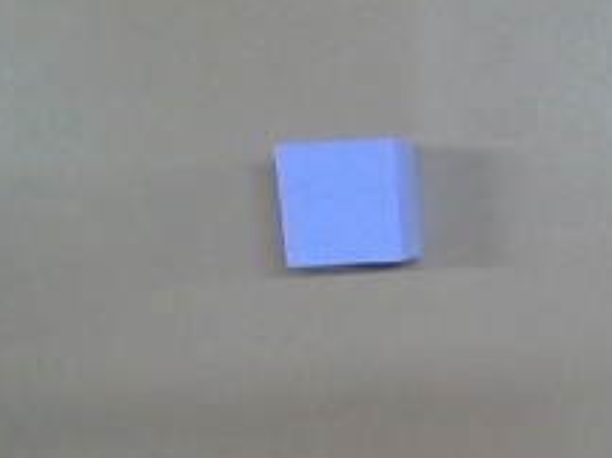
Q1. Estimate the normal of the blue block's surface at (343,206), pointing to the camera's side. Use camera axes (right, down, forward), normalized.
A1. [-0.26, 0.05, -0.96]

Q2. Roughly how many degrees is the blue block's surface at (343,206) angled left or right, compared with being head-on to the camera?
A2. left by 13 degrees

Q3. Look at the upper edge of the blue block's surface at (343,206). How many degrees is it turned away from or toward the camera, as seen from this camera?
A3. toward by 1 degree

